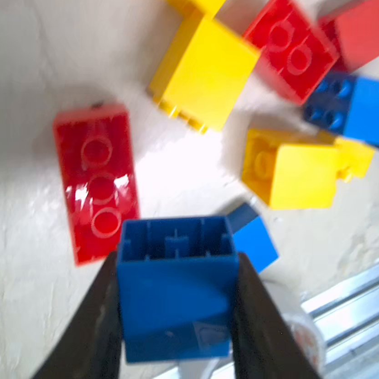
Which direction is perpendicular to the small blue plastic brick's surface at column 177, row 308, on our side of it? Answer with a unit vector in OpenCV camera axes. x=0.04, y=0.50, z=-0.87
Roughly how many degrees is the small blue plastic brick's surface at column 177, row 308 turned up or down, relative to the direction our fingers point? 12 deg up
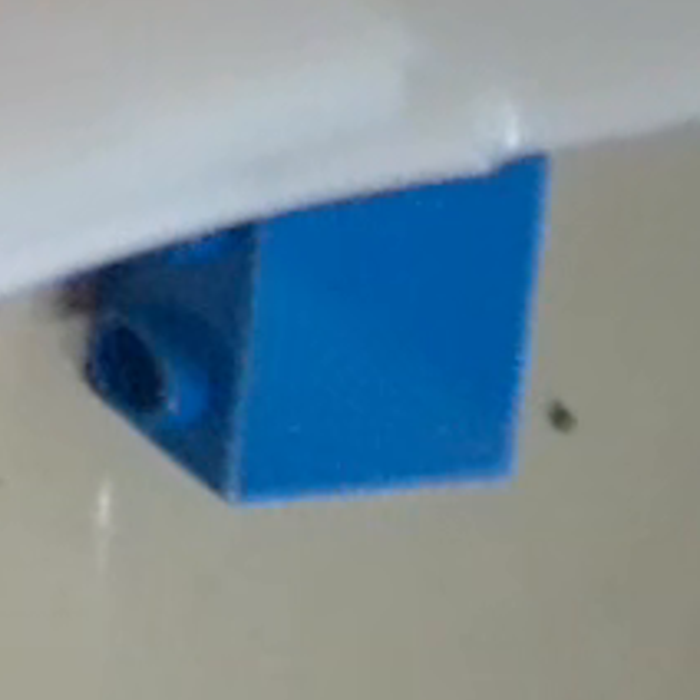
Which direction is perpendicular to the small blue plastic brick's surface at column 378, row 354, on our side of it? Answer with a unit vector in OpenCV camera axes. x=0.72, y=0.44, z=-0.55
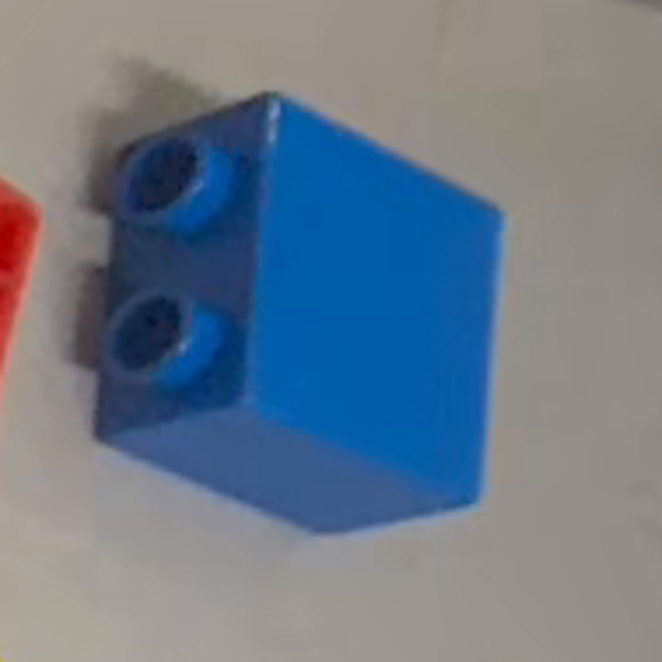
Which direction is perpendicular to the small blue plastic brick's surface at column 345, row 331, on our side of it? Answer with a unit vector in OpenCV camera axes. x=0.83, y=-0.22, z=-0.51
